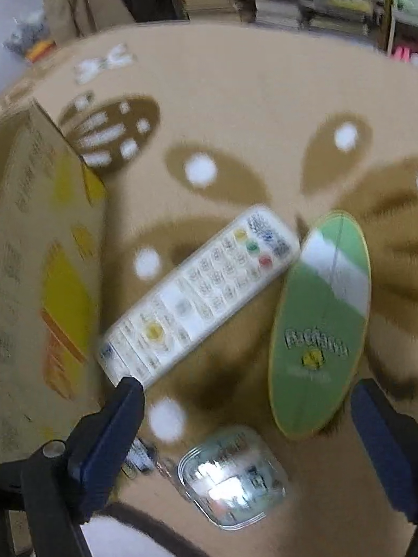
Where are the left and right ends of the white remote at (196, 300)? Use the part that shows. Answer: (106, 378) and (287, 224)
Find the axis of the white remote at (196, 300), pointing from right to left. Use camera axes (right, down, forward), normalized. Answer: (-0.77, 0.64, -0.01)
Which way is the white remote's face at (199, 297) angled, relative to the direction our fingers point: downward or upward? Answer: Up.
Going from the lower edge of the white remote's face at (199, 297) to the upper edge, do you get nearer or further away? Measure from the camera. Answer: Further away.
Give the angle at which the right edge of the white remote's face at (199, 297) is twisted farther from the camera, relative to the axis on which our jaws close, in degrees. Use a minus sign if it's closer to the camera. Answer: -5
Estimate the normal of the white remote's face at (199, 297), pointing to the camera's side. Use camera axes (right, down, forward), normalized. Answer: (-0.19, -0.25, -0.95)
